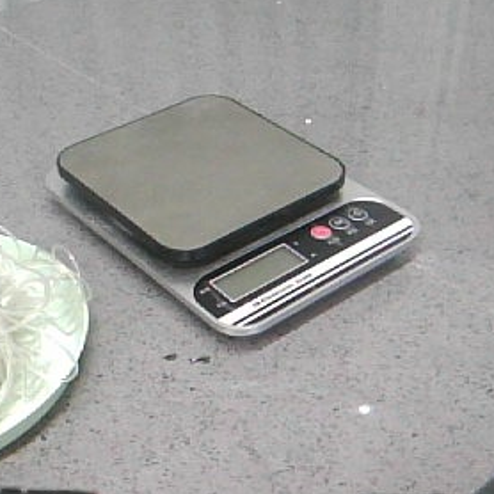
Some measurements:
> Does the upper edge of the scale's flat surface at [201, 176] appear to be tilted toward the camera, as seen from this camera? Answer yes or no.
no
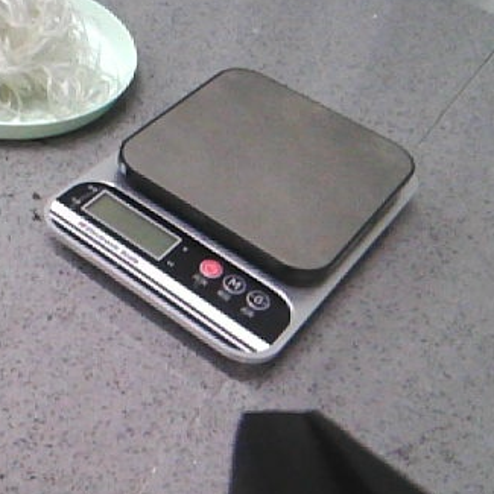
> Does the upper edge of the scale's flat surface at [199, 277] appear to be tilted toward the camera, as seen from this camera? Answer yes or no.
no
